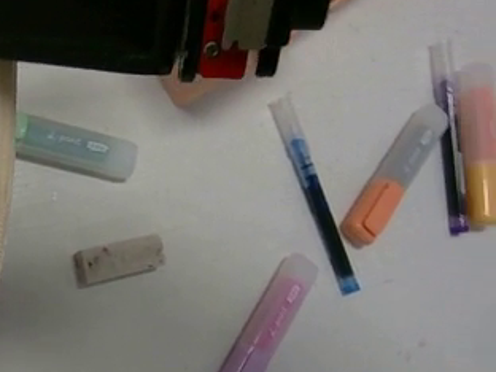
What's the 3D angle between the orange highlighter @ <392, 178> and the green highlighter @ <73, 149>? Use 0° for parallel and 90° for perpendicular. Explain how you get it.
Ends: upper <438, 105>; lower <352, 244>
Axis, lower to upper (right, down, forward): [0.43, -0.69, 0.57]
Other ends: right <135, 166>; left <12, 132>
Other axis, left to right: [0.79, 0.27, 0.55]
Result: 62 deg.
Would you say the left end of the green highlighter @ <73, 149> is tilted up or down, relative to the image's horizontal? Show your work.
Ends: left <12, 132>; right <135, 166>
Result: Up.
